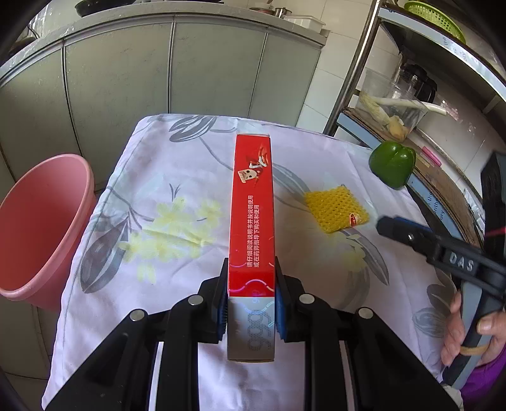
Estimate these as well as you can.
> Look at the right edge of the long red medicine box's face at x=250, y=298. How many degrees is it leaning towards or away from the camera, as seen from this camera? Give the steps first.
Normal (right, down, forward): [0.06, -0.37, -0.93]
Result: Away by 3 degrees.
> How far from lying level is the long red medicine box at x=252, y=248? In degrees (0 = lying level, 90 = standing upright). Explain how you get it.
Ends: upper x=253, y=134; lower x=250, y=361
Axis, lower to upper (right, down, forward): [0.01, -0.92, 0.39]
Up: [0.21, -0.66, -0.72]
Result: 19 degrees.
